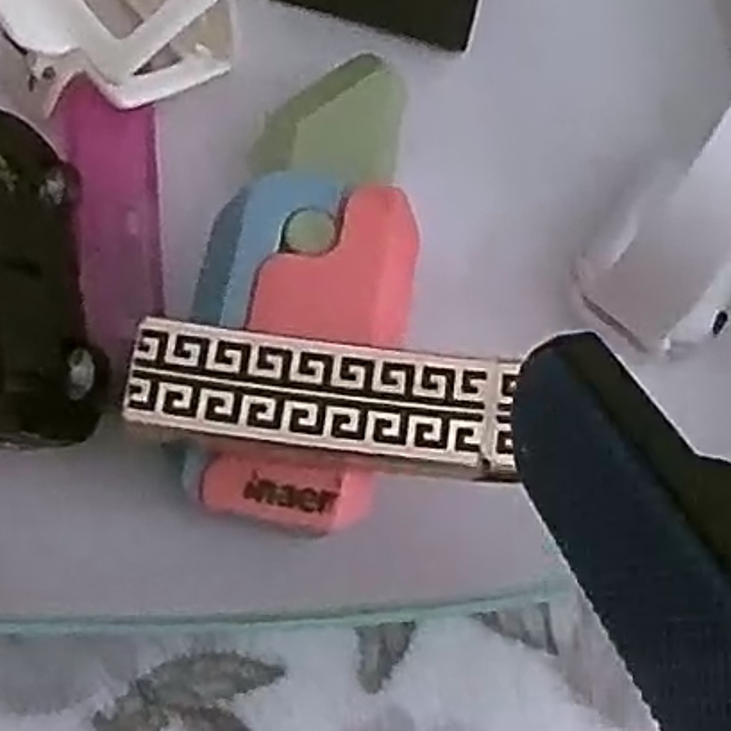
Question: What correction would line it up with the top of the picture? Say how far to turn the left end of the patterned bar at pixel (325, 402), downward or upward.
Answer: turn it 8 deg downward

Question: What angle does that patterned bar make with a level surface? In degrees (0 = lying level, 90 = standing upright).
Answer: 6 deg

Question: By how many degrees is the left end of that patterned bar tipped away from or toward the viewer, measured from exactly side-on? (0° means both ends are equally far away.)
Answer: 10 deg toward the viewer

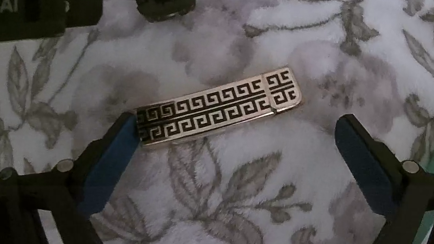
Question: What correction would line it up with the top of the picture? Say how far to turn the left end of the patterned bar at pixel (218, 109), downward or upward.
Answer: turn it 16 deg upward

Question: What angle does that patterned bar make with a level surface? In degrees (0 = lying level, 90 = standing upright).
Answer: 1 deg

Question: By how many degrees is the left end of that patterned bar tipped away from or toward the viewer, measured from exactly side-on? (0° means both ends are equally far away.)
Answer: 1 deg away from the viewer

